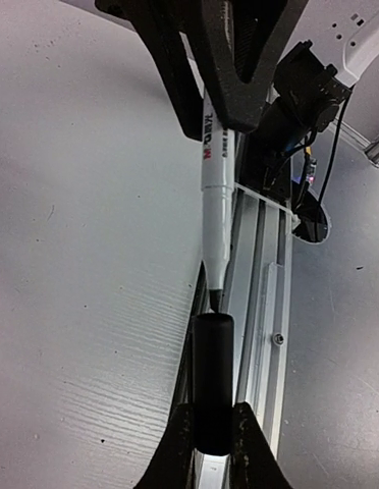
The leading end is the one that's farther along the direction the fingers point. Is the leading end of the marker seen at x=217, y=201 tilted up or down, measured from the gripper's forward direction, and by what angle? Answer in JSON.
{"direction": "up", "degrees": 57}

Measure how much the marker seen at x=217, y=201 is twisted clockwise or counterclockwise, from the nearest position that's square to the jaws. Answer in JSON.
{"direction": "clockwise", "degrees": 1}

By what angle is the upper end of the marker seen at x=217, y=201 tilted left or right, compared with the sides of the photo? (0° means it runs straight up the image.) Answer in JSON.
{"direction": "right", "degrees": 1}

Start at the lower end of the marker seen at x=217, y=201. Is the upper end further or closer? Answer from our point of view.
further

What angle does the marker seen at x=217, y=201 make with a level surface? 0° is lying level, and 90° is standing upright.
23 degrees

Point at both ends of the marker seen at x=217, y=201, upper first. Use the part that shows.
x=218, y=92 and x=216, y=311

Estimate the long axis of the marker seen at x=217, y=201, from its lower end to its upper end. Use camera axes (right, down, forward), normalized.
x=0.02, y=-0.99, z=0.11

